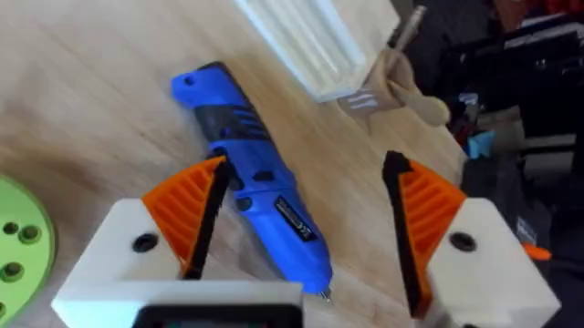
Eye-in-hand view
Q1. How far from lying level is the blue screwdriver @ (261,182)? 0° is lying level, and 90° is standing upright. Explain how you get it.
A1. Ends: lower (324,301); upper (199,65)
Axis, upper to lower (right, down, forward): (0.45, 0.88, 0.16)
Up: (0.62, -0.09, -0.78)
Result: 4°

